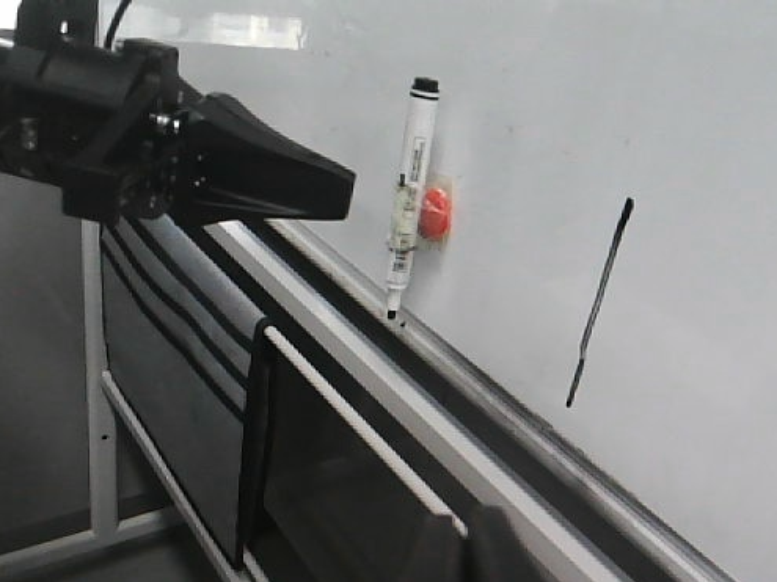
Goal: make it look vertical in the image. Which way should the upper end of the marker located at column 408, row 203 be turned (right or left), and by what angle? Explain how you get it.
Ends: upper column 428, row 78; lower column 390, row 319
Result: Turn it left by 9°

